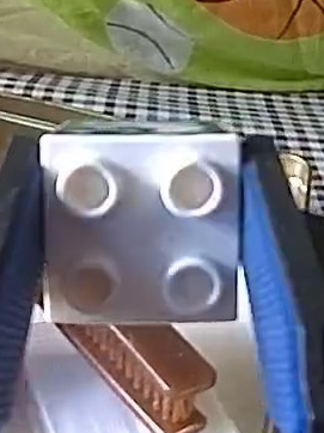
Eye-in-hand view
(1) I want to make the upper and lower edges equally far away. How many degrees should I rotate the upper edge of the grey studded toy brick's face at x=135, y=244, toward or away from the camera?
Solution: Turn it 20° away from the camera
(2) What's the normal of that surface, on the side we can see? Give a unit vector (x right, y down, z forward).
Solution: x=0.02, y=0.31, z=-0.95
